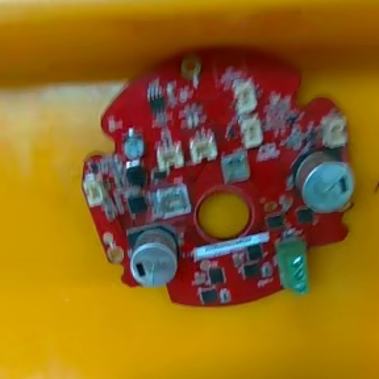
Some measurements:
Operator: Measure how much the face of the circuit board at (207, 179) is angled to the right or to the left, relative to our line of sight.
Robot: 3 degrees to the right
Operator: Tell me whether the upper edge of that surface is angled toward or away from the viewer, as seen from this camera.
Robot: toward the viewer
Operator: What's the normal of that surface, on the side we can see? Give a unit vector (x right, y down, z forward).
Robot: (0.02, 0.30, -0.95)
